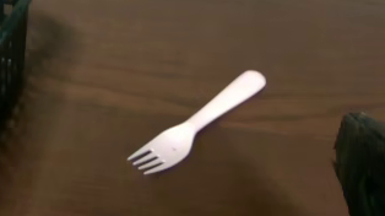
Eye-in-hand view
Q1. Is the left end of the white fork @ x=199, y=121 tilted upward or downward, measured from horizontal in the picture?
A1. Downward

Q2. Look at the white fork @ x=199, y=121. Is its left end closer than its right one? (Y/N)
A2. Y

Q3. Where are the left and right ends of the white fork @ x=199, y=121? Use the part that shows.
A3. x=137, y=173 and x=259, y=71

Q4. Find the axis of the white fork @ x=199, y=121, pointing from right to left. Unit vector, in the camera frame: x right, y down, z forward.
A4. [-0.63, 0.48, -0.62]

